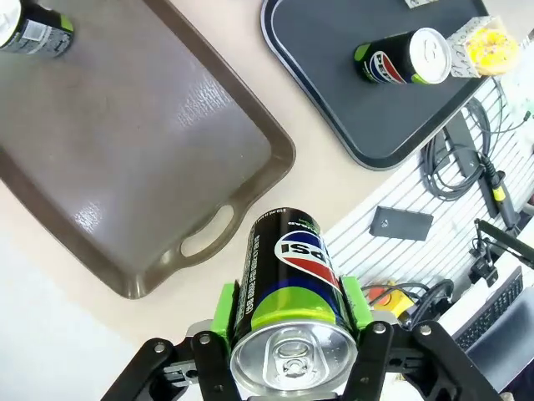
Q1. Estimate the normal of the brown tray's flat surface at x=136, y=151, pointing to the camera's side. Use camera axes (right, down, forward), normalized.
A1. (0.18, 0.35, -0.92)

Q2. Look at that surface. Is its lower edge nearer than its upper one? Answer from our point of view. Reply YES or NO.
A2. NO

